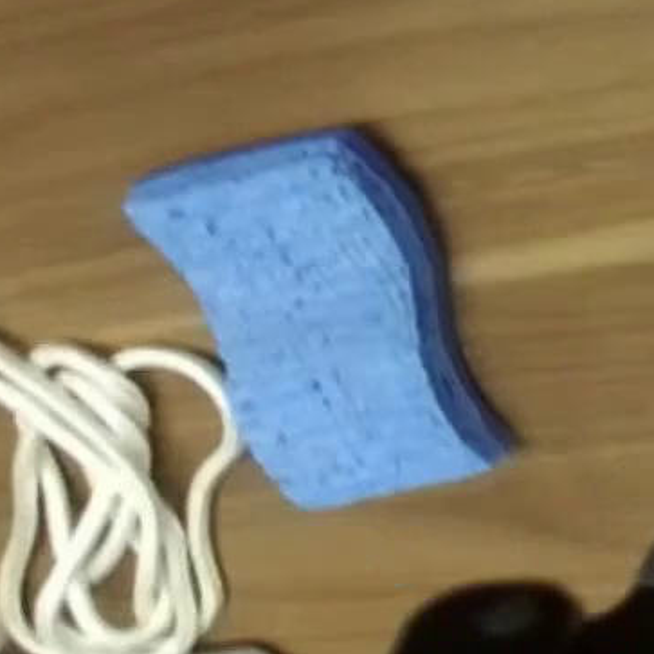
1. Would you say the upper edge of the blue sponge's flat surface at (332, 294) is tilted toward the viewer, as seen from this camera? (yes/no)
yes
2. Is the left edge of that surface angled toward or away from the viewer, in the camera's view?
away from the viewer
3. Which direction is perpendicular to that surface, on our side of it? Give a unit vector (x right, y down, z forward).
x=-0.39, y=0.53, z=-0.75
